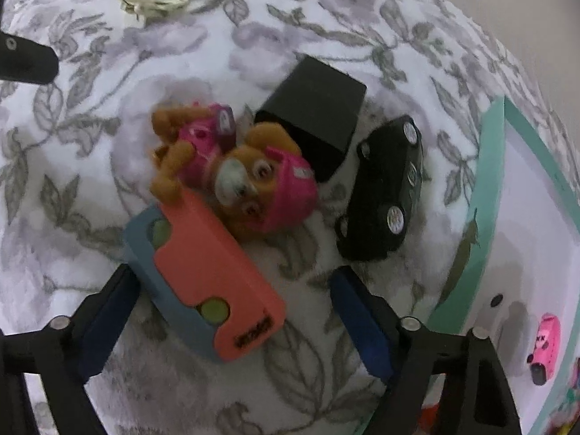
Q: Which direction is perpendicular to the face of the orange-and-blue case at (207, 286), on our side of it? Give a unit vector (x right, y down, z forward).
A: x=0.06, y=-0.11, z=-0.99
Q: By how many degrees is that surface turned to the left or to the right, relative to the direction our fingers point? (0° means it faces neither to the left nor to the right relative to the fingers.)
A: 10 deg to the left
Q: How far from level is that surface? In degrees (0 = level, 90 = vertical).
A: 10 deg
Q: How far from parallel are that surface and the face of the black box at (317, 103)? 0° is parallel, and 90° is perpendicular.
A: 16 deg
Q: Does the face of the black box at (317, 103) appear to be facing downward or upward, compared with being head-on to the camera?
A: upward
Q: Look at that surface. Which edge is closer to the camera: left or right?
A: the left edge
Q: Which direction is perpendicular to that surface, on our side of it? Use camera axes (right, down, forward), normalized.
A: x=0.22, y=-0.31, z=-0.92
